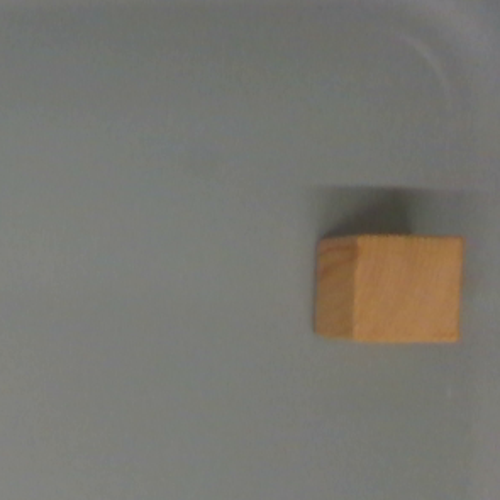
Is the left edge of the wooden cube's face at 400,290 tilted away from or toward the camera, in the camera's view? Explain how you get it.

Normal (right, down, forward): (0.29, -0.02, -0.96)
Result: toward the camera

